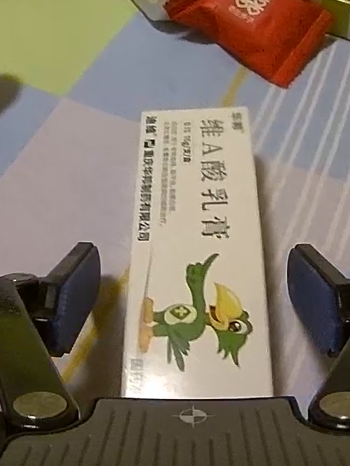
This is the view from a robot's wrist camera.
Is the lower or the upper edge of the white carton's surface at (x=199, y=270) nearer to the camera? Lower.
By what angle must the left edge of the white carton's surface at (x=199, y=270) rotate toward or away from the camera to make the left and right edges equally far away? Turn it 2° toward the camera.
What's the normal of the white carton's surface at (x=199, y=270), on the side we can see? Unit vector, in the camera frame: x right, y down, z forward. (-0.07, -0.51, -0.86)
